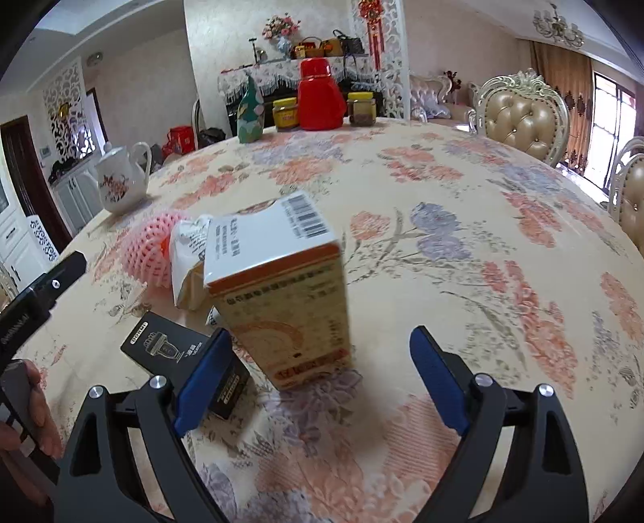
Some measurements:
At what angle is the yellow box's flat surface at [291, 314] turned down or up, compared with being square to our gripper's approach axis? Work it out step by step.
Normal (right, down, forward): x=0.32, y=0.58, z=-0.75
Fingers: x=0.00, y=-0.24, z=0.97
Result: 23 deg down
